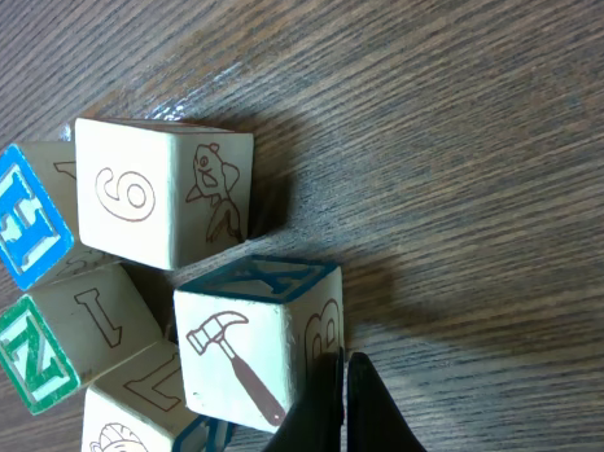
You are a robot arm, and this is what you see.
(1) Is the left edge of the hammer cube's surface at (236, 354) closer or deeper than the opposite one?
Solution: deeper
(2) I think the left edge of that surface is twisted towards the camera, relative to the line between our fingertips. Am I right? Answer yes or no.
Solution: no
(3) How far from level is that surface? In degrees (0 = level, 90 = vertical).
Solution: 1 degree
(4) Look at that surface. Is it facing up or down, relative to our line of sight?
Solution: down
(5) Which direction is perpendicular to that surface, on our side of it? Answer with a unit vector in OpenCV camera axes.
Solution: (-0.45, 0.20, -0.87)
